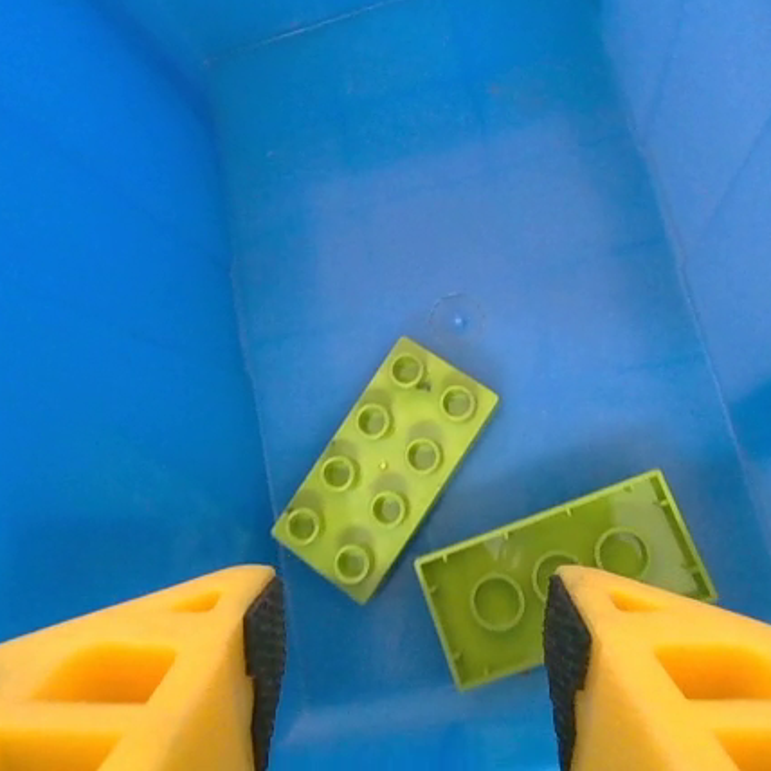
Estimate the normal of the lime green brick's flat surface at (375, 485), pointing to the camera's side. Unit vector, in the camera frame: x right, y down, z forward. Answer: (-0.22, -0.14, -0.97)
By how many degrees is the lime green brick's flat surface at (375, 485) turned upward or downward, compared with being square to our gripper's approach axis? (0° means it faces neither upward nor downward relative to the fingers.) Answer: 38° up
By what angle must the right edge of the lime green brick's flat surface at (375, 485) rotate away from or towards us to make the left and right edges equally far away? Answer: Turn it 13° away from us
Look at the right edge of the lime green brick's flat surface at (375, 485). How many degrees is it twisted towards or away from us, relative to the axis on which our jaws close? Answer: 10° towards
